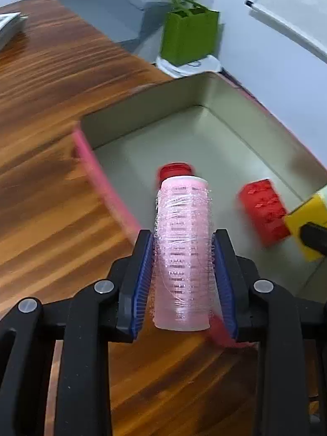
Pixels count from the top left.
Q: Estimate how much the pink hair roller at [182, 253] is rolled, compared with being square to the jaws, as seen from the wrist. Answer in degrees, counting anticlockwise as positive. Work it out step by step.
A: Ends: upper [181, 176]; lower [183, 330]
Axis, lower to upper (right, down, forward): [0.02, -0.96, 0.27]
Fingers: [0.05, -0.43, 0.90]
Result: 1
